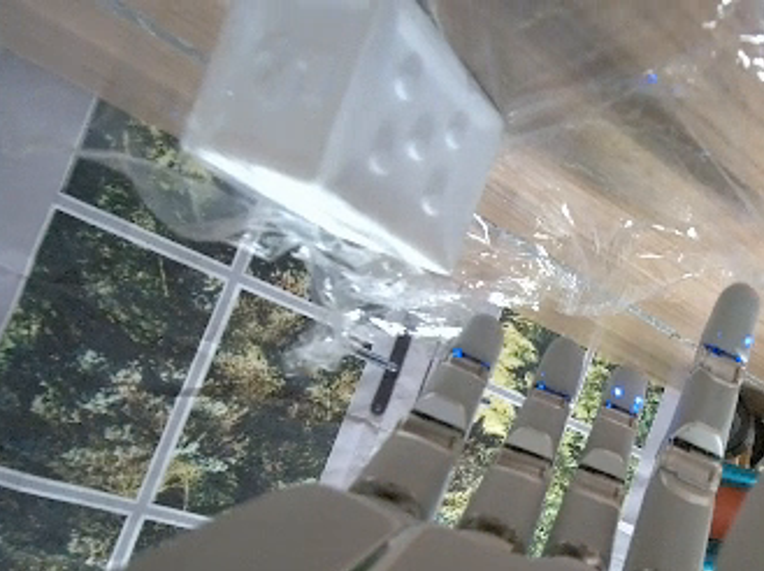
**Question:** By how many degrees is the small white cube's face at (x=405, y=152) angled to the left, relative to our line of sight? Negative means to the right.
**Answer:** -42

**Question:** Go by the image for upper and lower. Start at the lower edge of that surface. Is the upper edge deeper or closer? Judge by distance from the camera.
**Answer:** closer

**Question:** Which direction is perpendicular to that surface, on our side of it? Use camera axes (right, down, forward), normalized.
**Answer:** [0.63, 0.22, -0.74]

